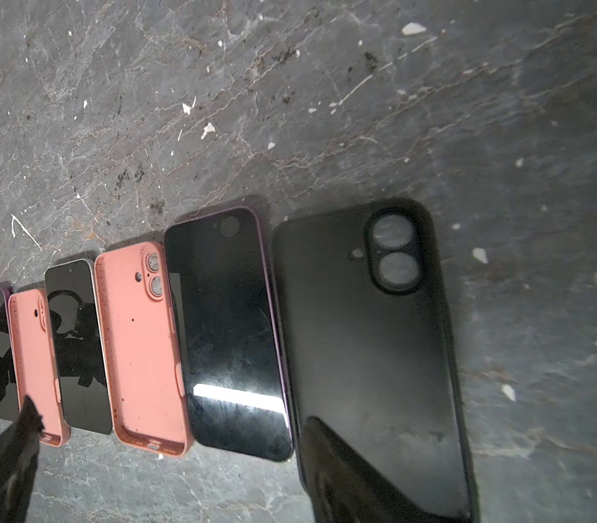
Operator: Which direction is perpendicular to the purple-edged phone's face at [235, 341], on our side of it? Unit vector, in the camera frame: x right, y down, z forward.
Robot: [-0.20, 0.05, -0.98]
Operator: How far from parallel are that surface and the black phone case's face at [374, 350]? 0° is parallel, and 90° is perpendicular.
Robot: 1°
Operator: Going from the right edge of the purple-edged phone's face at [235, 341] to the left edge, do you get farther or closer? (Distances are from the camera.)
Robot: farther
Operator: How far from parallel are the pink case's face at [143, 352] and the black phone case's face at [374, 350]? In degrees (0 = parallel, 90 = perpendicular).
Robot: 2°
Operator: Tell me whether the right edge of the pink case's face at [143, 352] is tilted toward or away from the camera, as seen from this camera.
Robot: toward the camera
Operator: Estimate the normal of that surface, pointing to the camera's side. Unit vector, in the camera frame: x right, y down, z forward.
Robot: [-0.15, 0.03, -0.99]
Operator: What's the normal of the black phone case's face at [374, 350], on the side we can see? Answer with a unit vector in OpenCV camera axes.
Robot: [-0.18, 0.03, -0.98]
